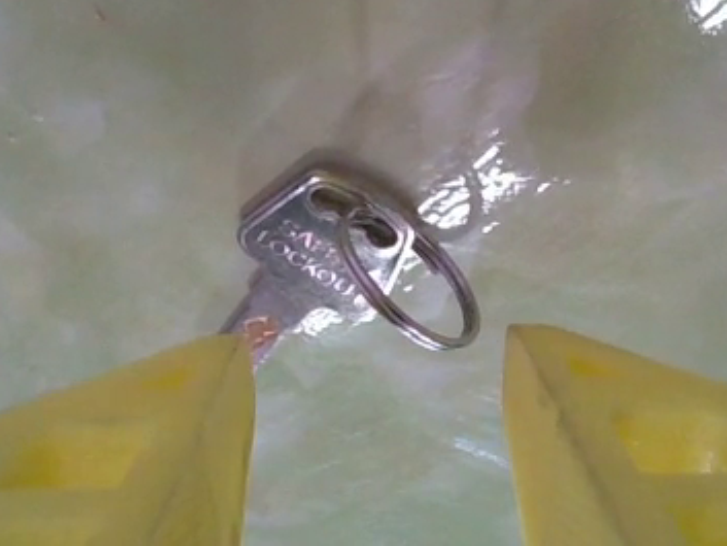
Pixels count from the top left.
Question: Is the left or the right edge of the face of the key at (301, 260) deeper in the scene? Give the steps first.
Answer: Normal (right, down, forward): [-0.14, 0.68, -0.72]
Result: Left

